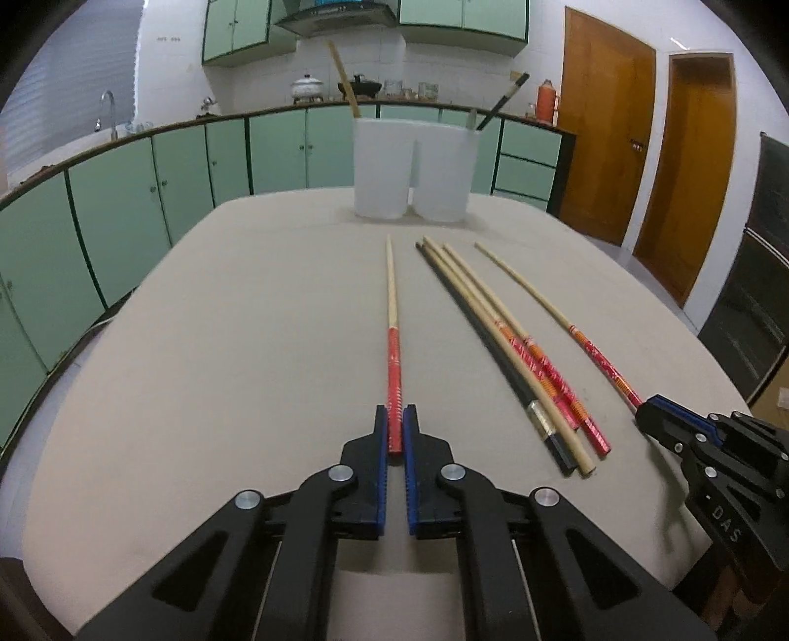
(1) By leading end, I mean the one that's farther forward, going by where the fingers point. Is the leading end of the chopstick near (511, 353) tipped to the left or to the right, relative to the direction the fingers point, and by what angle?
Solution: Left by 15°
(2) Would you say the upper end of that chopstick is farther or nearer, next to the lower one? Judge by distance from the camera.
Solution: Farther
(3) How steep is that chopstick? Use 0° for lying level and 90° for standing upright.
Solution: 1°
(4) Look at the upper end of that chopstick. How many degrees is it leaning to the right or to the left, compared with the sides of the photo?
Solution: Left by 36°
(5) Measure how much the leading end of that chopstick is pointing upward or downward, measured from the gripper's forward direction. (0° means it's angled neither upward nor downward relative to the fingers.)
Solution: Up by 25°
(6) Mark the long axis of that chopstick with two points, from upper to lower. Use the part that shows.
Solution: (421, 239) and (590, 473)
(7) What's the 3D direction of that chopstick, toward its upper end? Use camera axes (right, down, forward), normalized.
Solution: (-0.24, -0.59, 0.77)
